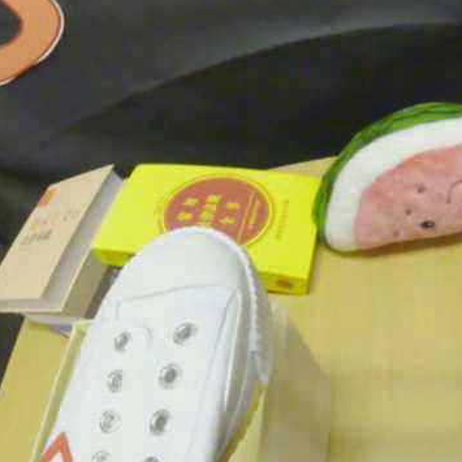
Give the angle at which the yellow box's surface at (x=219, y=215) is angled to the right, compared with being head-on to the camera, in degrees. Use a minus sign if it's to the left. -6
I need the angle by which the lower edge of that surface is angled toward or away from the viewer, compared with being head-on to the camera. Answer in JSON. {"direction": "toward", "degrees": 41}
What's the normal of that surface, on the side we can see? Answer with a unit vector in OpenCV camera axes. (-0.06, -0.62, -0.78)
